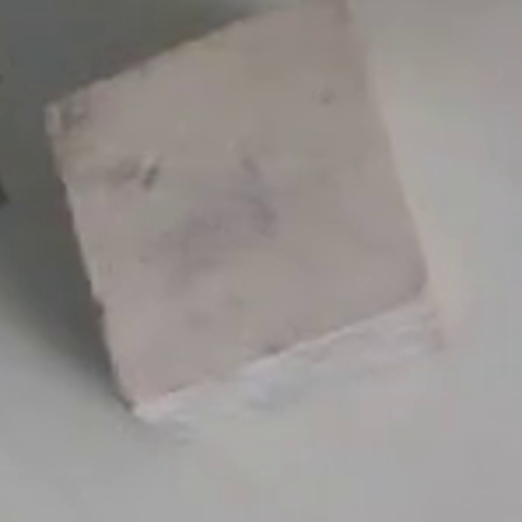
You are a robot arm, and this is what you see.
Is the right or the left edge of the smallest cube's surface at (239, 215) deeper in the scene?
left

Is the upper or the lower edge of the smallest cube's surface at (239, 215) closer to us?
lower

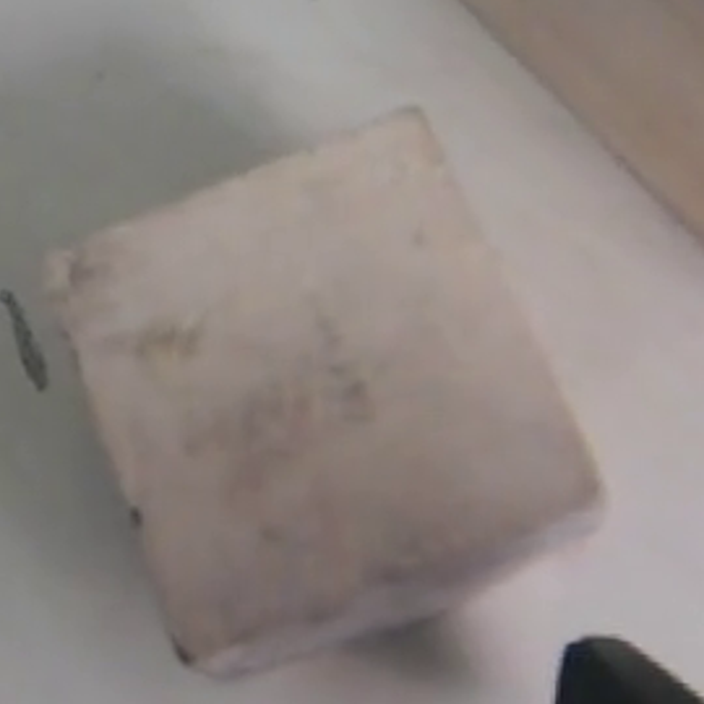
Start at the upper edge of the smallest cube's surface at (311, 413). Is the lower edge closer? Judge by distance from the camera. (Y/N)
Y

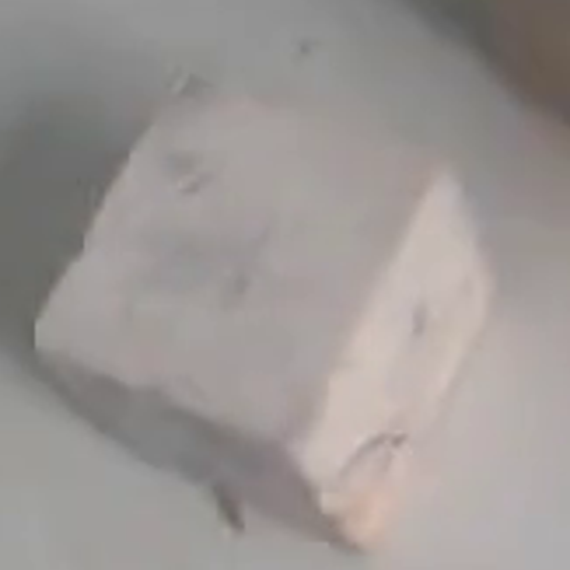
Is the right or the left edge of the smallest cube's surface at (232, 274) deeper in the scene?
left

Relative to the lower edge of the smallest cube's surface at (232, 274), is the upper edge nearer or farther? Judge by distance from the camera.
farther

